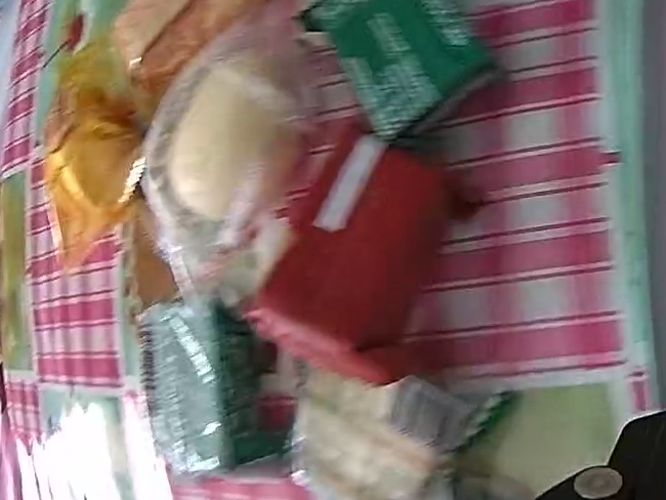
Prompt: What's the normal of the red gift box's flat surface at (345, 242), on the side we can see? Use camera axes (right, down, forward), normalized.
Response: x=-0.40, y=-0.44, z=-0.80

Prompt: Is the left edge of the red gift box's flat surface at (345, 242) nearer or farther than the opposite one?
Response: Farther

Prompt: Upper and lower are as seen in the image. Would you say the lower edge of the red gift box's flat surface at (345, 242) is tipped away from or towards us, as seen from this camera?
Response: Towards

